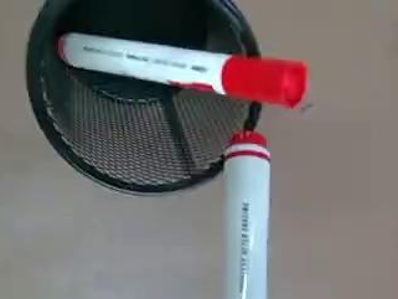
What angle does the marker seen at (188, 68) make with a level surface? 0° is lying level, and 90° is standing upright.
52°

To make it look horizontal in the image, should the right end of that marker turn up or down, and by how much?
turn it up by 10°

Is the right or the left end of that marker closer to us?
right

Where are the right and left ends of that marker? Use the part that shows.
(306, 89) and (59, 46)

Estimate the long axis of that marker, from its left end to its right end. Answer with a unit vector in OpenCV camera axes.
[0.73, 0.18, -0.66]

